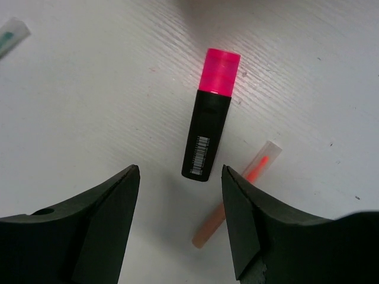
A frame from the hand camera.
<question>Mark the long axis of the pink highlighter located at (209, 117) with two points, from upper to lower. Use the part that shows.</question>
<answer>(223, 51) and (195, 180)</answer>
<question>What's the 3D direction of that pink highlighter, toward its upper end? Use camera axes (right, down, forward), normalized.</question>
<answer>[0.19, -0.95, -0.25]</answer>
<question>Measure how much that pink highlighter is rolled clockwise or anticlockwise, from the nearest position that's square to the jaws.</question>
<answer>Clockwise by 13 degrees.</answer>
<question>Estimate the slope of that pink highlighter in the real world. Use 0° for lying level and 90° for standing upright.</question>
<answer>4 degrees.</answer>
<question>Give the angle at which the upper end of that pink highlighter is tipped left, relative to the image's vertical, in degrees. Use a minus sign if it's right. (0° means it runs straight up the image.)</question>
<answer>-12</answer>
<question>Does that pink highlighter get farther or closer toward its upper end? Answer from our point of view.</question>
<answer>Closer.</answer>
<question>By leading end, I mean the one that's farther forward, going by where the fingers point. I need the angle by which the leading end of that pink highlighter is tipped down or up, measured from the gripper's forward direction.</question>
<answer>Up by 55 degrees.</answer>
